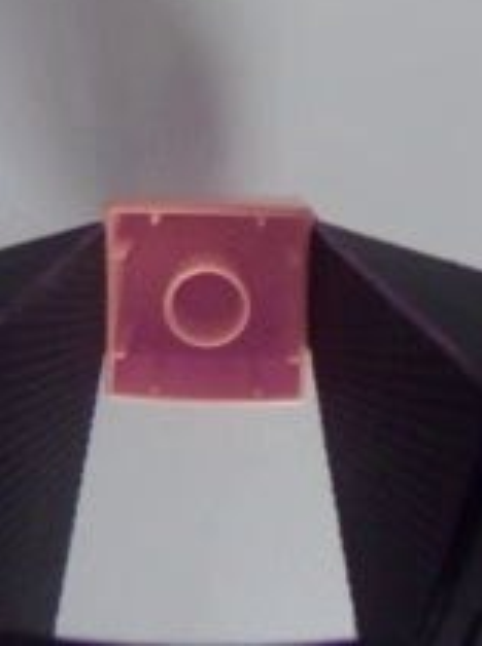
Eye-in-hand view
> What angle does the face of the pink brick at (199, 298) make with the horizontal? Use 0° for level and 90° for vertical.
4°
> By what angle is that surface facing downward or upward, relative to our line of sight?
down by 20°
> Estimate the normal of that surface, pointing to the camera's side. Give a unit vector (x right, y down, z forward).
[0.02, 0.37, -0.93]
